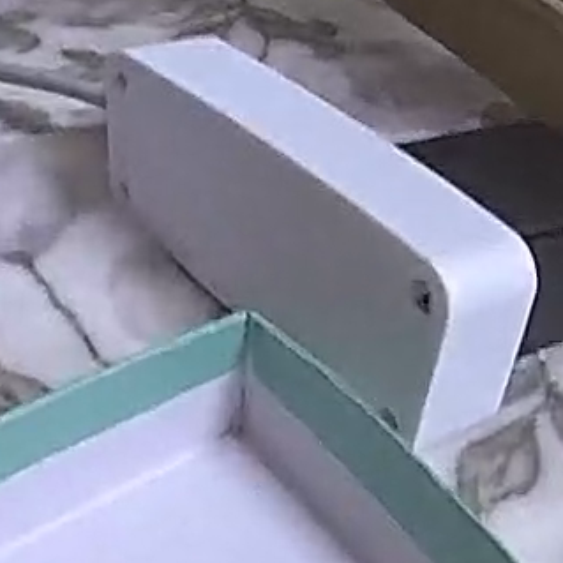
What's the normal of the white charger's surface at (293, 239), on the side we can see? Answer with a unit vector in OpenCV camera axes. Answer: (-0.77, 0.23, -0.60)
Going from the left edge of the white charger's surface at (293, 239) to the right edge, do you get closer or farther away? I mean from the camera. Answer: closer
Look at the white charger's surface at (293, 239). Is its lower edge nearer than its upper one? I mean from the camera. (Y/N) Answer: N
